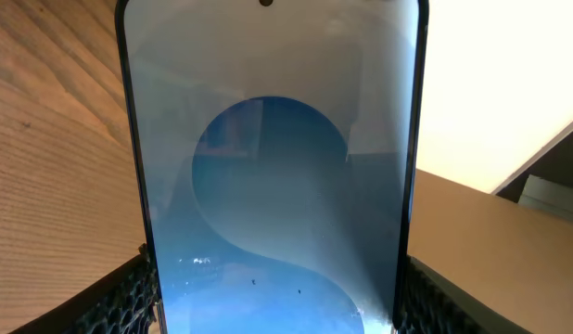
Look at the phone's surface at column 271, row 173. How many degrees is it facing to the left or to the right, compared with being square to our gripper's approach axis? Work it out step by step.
Normal (right, down, forward): (0.03, 0.25, -0.97)
Fingers: (-0.02, -0.44, 0.90)
Result: 0 deg
